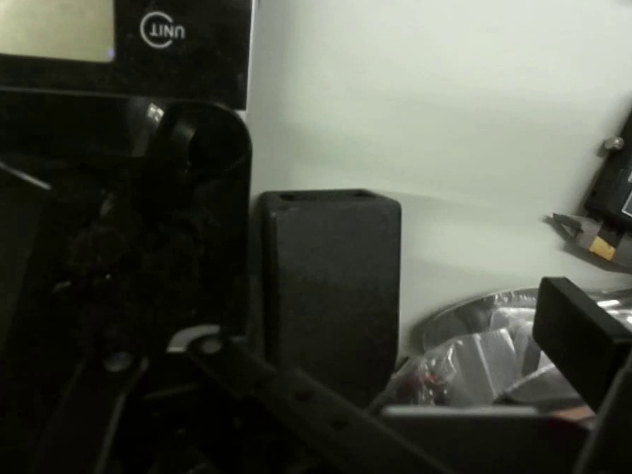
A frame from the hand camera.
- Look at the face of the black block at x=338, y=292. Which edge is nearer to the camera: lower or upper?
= Upper.
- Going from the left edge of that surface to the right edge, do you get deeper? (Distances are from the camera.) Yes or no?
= Yes.
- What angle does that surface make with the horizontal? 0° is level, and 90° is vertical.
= 7 deg.
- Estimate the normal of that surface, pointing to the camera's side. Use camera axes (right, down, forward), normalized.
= (0.24, 0.11, -0.97)
